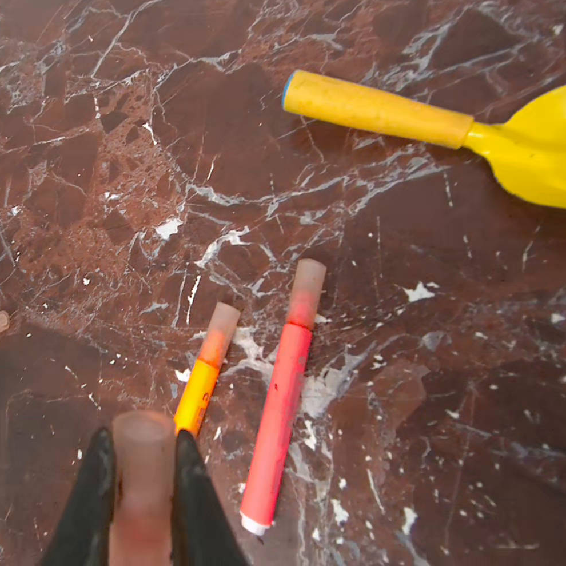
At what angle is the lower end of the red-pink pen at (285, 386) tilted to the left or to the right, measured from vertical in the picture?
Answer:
12° to the left
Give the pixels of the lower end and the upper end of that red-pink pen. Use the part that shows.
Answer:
(253, 533) and (313, 260)
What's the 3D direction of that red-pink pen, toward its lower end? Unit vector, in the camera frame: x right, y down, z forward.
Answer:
[-0.24, 0.94, -0.23]
